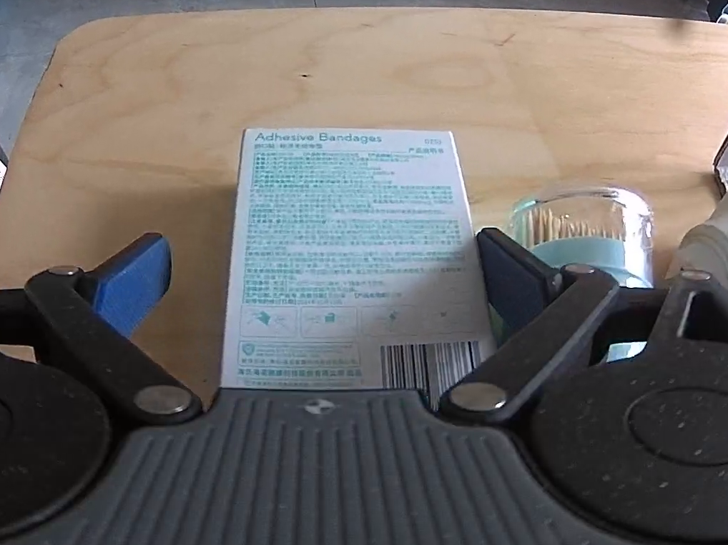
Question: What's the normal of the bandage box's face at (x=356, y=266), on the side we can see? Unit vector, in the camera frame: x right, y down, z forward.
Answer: [0.09, -0.46, -0.88]

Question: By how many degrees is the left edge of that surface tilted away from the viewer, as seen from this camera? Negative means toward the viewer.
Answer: -5

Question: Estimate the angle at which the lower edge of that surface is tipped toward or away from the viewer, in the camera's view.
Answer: Toward by 28 degrees

